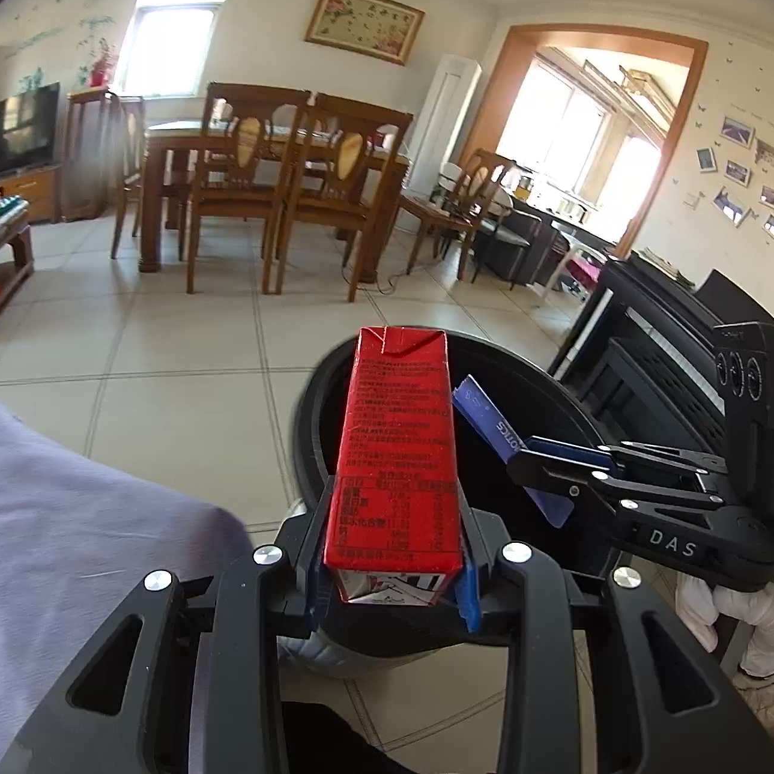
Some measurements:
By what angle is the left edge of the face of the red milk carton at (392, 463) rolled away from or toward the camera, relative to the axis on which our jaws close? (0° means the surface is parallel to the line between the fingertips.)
toward by 4°
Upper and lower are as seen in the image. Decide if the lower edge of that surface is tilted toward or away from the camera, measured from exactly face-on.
toward
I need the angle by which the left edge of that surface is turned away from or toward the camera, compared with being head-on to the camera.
toward by 5°
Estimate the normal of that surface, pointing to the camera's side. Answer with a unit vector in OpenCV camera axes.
(0.07, -0.68, -0.73)
